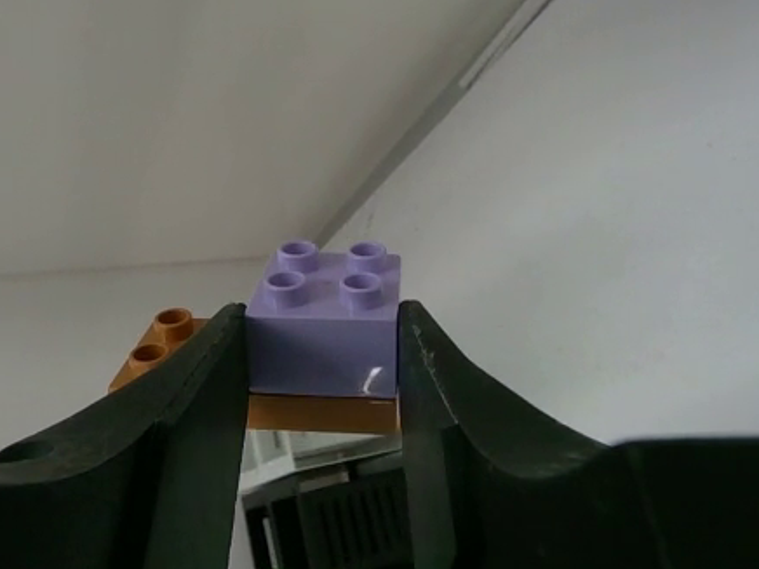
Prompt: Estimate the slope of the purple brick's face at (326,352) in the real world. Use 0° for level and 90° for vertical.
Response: 61°

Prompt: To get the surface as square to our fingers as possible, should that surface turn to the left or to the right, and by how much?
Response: Turn it 4° right

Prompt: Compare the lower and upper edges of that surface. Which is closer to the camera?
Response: Upper

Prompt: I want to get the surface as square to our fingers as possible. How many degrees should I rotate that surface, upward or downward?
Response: Turn it 30° down

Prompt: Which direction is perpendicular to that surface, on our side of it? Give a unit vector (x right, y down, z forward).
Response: (-0.03, 0.42, -0.91)

